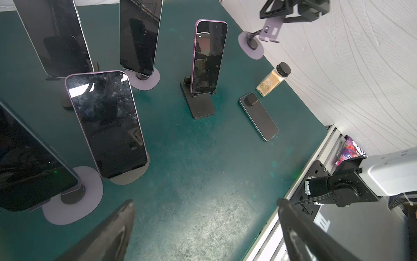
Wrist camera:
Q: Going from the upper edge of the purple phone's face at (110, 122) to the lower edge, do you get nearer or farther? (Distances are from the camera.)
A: Farther.
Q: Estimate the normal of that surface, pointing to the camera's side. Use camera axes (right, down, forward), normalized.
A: [0.51, 0.30, -0.81]
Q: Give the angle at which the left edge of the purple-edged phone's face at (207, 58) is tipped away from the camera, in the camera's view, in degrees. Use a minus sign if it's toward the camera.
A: -30
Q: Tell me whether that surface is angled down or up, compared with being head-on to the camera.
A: Down.
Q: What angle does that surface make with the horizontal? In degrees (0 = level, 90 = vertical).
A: 65°.
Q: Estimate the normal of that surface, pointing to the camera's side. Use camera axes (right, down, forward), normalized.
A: [0.47, 0.66, -0.59]
